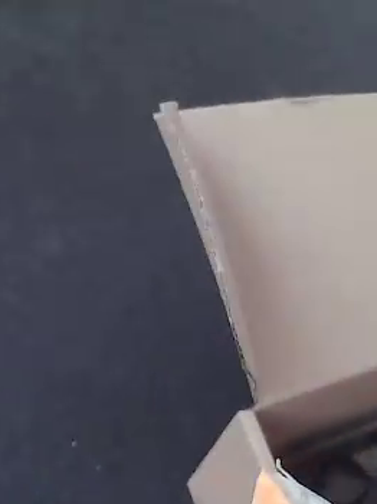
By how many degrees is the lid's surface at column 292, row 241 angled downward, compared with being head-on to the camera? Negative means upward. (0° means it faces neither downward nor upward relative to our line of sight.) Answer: -25
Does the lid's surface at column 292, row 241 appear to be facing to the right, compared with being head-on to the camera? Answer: Yes.
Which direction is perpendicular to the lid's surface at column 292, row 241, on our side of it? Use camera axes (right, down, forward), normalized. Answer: [0.29, -0.37, -0.88]
